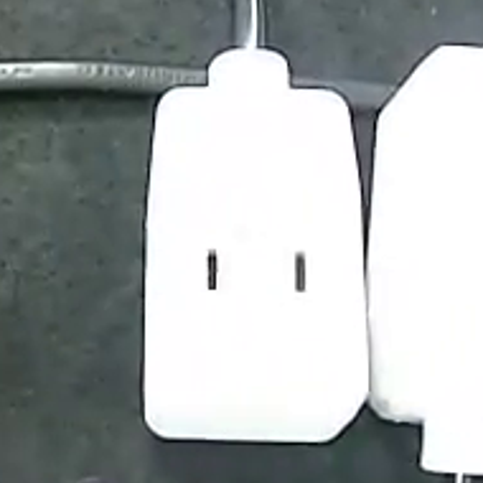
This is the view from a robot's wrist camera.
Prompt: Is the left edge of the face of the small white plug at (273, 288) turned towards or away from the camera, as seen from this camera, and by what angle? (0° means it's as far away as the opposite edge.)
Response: Towards by 7 degrees.

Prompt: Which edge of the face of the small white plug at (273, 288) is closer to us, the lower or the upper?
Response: Lower.

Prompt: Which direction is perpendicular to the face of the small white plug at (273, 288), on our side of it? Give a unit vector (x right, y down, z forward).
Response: (0.09, -0.35, -0.93)

